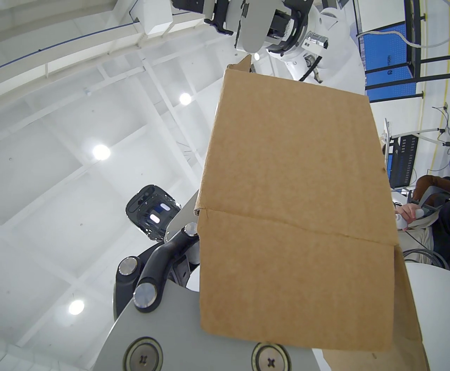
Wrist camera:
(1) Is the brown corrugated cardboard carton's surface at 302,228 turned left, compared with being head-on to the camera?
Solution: no
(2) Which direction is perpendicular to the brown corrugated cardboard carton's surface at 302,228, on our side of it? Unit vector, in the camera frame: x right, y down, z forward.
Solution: x=0.08, y=-0.28, z=-0.96
